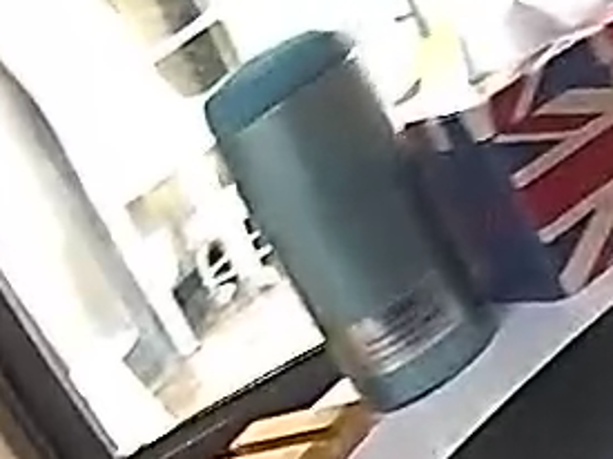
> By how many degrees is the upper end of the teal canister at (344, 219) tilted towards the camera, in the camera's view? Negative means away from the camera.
10
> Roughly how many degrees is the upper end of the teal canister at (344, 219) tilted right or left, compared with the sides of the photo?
Left by 25°
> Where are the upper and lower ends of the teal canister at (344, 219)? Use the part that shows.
(268, 47) and (428, 391)
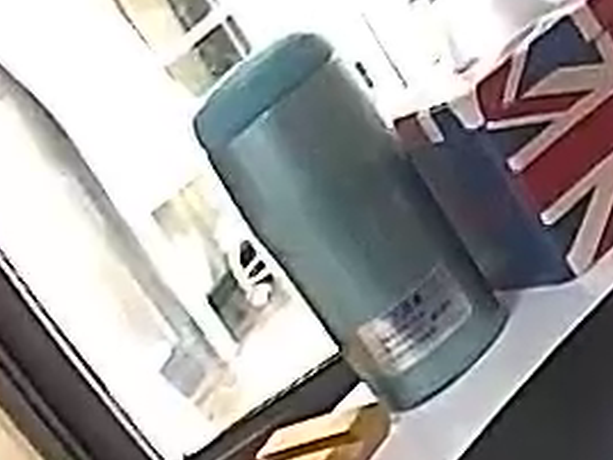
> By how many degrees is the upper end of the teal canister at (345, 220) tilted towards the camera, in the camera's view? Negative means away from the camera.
10
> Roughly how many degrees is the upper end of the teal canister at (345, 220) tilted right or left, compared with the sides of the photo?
Left by 35°
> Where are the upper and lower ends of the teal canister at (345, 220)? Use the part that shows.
(240, 62) and (458, 377)
